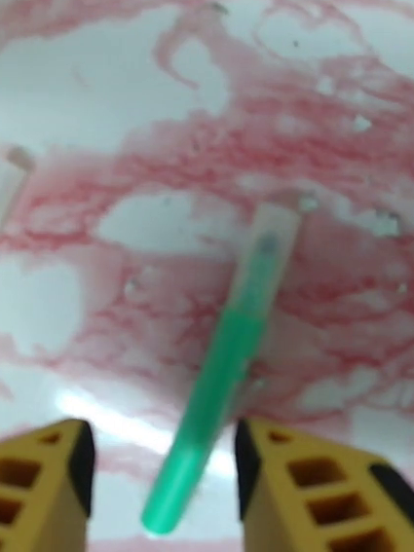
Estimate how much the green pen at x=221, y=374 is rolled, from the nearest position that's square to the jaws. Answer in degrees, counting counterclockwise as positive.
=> -24
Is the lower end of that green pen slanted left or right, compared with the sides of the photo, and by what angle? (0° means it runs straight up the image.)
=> left by 22°
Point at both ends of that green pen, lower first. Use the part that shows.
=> x=150, y=532 and x=281, y=206
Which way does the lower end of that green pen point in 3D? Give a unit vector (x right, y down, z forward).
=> (-0.34, 0.94, -0.05)
